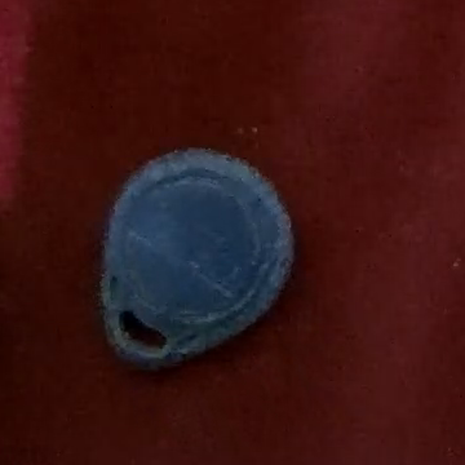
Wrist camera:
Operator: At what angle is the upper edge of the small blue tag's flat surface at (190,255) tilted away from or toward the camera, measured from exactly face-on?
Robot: 2° away from the camera
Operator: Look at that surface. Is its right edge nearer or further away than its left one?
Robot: Nearer
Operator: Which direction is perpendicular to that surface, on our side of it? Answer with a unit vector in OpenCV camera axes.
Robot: x=-0.10, y=-0.06, z=-0.99
